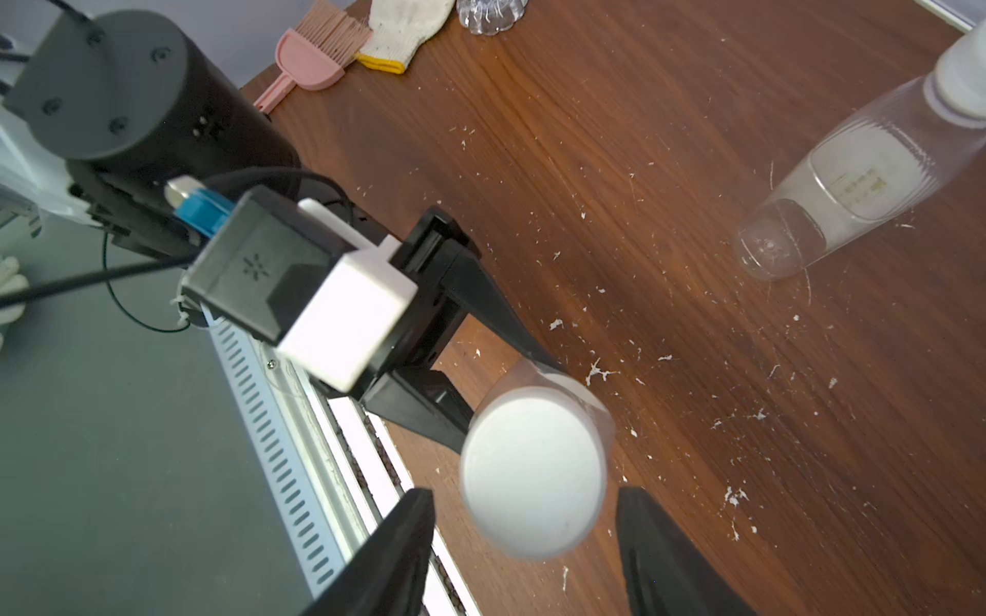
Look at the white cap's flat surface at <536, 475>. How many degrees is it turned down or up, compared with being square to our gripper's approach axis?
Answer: up by 28 degrees
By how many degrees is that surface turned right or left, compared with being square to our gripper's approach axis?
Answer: left by 2 degrees
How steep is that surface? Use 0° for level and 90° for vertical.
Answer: 15 degrees
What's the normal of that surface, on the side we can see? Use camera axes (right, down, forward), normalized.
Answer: (-0.08, -0.03, -1.00)
